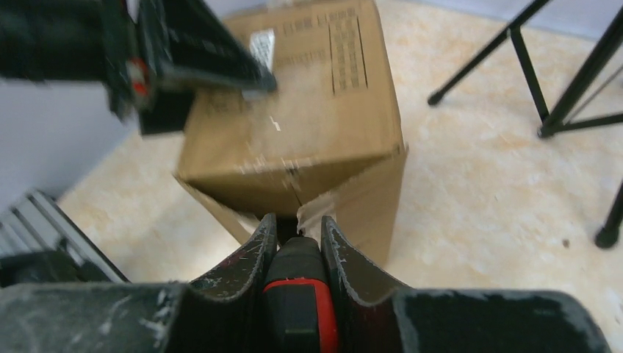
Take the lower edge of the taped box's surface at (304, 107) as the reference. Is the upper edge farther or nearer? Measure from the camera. farther
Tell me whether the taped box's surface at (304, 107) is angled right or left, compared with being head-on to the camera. left
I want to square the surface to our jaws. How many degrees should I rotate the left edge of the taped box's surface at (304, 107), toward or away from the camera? turn it 13 degrees toward the camera
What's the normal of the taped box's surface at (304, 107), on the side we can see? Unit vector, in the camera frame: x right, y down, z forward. [-0.21, -0.50, -0.84]
